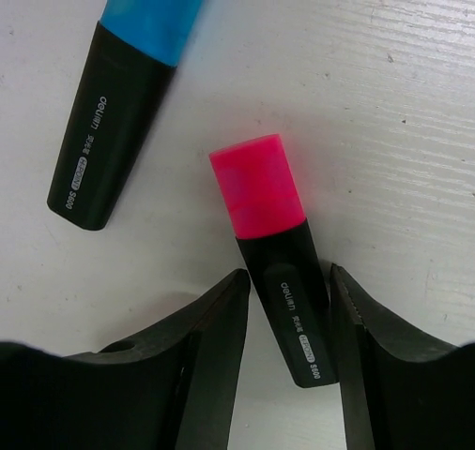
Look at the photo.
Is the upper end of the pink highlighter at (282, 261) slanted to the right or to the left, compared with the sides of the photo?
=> to the left
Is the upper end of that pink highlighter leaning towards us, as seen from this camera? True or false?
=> true
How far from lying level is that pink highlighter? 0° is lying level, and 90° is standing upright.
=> 1°
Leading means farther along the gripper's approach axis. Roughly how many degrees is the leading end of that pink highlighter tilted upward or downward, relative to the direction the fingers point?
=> 59° upward
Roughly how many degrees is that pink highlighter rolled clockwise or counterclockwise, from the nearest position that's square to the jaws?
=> 15° counterclockwise
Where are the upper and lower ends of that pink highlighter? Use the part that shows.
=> (246, 141) and (319, 387)
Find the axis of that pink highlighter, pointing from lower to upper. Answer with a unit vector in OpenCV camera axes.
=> x=-0.29, y=-0.92, z=-0.26
